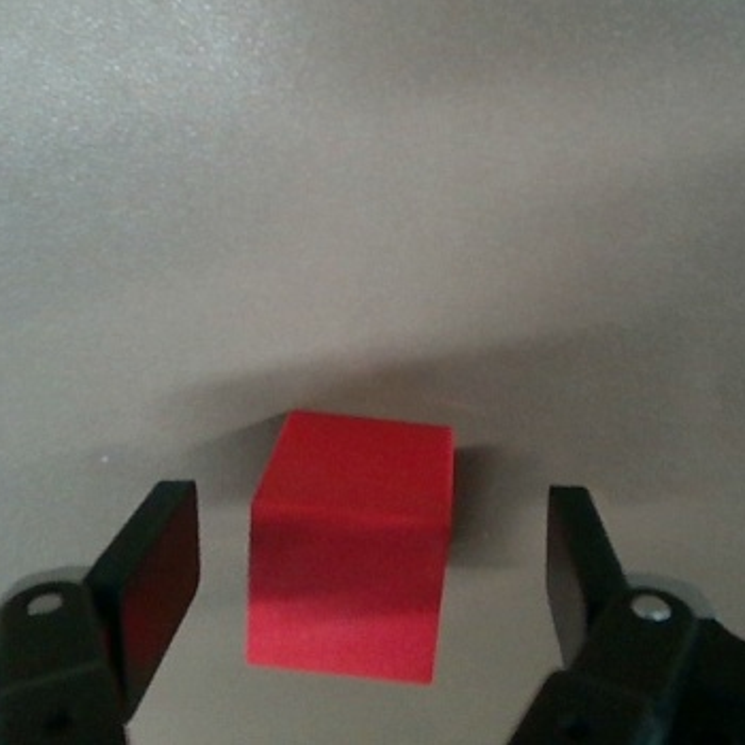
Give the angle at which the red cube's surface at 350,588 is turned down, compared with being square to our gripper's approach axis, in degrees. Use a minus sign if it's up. 7
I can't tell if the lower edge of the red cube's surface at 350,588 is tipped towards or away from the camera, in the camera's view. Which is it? Away from the camera
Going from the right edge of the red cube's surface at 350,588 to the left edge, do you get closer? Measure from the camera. No
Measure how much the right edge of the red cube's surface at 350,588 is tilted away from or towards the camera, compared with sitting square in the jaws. Towards the camera by 2°
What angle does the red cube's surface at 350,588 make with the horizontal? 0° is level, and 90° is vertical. 2°
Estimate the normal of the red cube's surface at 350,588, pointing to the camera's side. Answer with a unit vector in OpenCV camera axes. [-0.10, 0.36, -0.93]
